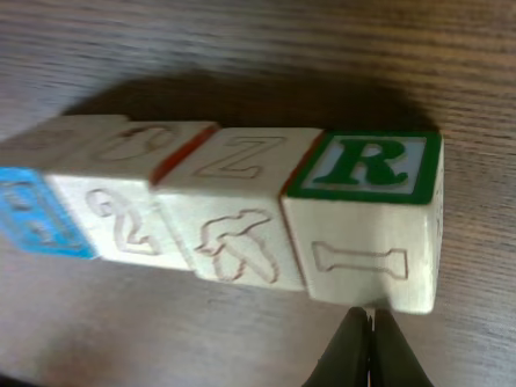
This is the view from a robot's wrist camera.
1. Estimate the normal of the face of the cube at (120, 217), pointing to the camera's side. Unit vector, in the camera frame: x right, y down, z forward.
[-0.42, 0.57, -0.70]
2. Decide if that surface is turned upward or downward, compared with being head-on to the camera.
down
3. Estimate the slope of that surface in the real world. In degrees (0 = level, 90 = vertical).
2°
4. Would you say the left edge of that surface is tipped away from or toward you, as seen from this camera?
away
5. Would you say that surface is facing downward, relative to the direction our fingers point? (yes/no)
yes
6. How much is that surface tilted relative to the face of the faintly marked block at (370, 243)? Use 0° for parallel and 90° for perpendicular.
1°
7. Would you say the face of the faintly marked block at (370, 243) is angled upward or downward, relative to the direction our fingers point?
down
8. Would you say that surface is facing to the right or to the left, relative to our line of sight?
left
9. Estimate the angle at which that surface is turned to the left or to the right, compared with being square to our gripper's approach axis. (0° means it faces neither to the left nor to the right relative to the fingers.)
11° left
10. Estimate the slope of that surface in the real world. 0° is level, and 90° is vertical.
3°
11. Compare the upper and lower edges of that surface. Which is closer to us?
upper
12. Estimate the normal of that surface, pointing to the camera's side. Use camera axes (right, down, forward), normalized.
[-0.42, 0.55, -0.72]
